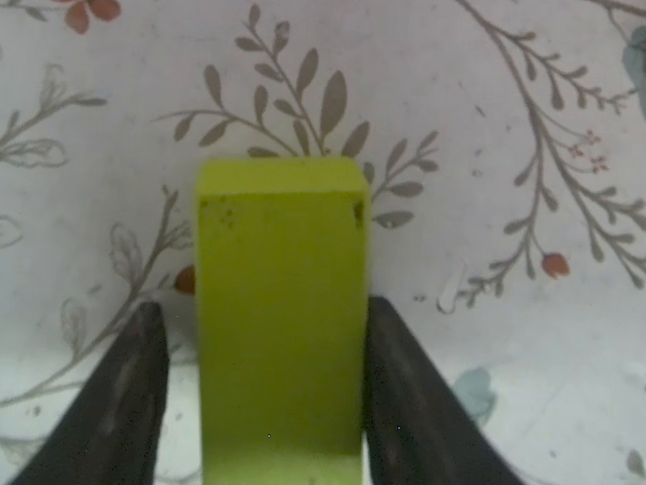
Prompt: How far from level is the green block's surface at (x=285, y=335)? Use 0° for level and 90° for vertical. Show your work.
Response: Normal (right, down, forward): (0.13, 0.46, -0.88)
Up: (0.15, 0.48, -0.86)
Result: 2 degrees.

